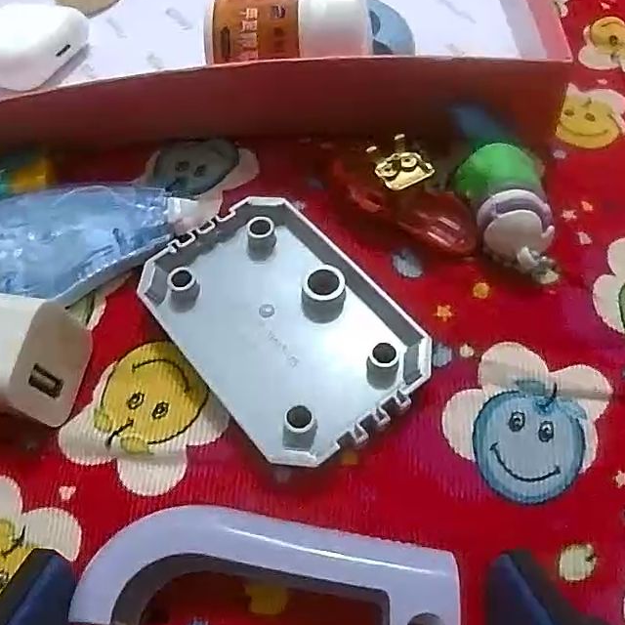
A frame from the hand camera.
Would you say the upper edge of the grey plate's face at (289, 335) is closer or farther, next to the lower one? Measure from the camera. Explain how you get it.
Normal (right, down, forward): (-0.01, -0.53, -0.85)
Result: farther
